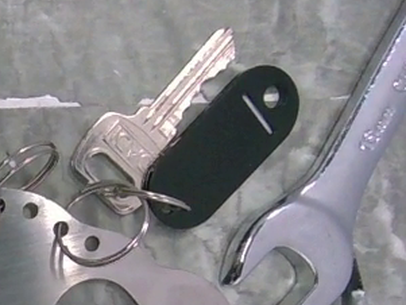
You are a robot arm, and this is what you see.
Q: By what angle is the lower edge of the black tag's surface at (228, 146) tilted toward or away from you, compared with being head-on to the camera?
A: 6 degrees toward me
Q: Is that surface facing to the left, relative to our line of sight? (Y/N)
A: N
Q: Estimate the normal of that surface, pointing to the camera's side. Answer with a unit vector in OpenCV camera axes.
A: (0.57, -0.08, -0.82)
